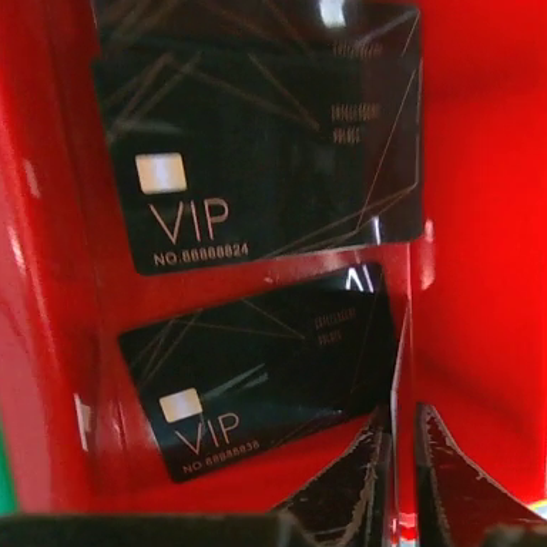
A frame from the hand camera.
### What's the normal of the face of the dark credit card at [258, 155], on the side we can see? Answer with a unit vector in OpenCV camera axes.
(0.21, 0.15, -0.97)

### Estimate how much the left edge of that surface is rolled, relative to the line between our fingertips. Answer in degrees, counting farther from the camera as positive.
-25

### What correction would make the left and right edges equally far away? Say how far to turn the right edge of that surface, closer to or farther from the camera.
turn it 11° closer to the camera

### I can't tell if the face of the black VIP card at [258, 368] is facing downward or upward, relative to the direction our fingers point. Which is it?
upward

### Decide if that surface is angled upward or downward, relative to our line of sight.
downward

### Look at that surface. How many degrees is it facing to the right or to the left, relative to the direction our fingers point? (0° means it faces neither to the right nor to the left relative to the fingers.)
29° to the right

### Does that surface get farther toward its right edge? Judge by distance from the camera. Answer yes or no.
yes

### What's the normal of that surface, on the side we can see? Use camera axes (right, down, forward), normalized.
(0.21, 0.15, -0.97)

